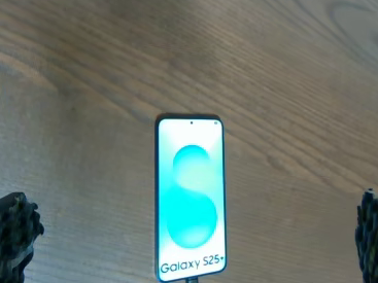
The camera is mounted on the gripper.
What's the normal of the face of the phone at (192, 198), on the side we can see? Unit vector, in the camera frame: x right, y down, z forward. x=0.39, y=-0.02, z=-0.92
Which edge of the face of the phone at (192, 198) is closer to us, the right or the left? the left edge
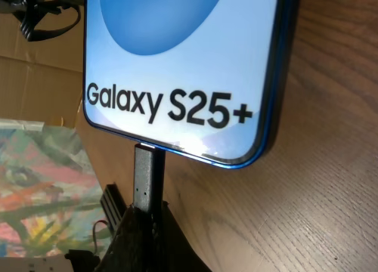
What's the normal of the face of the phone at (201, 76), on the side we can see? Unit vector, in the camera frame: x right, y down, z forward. x=-0.40, y=0.05, z=-0.91
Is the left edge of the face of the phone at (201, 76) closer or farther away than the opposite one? farther away
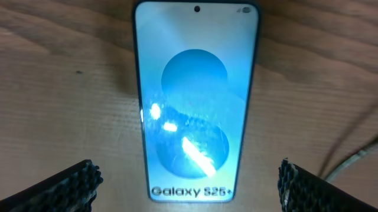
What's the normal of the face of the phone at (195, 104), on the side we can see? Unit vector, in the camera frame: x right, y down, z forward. x=0.03, y=0.34, z=-0.94
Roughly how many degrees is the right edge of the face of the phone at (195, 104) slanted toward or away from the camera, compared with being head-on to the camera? 4° away from the camera
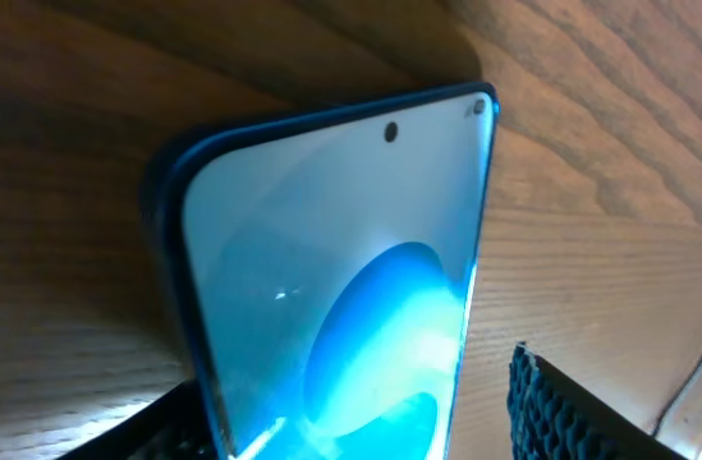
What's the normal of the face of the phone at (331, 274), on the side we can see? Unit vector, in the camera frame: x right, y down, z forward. x=0.56, y=0.34, z=-0.76
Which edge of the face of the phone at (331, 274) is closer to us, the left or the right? the left edge
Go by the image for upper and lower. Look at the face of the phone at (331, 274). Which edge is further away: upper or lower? the lower edge
